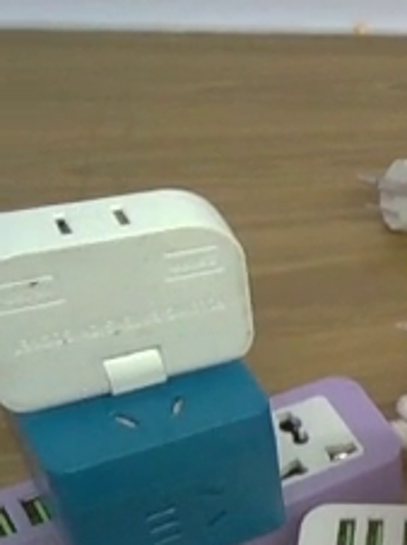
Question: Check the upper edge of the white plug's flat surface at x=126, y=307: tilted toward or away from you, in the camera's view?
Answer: Toward me.

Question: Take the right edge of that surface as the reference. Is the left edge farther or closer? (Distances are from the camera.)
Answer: Closer.

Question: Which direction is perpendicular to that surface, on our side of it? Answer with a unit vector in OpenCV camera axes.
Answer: (0.31, 0.59, -0.74)

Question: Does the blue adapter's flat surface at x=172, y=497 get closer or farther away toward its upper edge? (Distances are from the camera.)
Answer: Closer.

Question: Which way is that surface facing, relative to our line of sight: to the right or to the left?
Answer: To the right.

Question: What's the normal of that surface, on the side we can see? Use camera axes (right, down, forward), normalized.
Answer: (0.34, 0.56, -0.75)

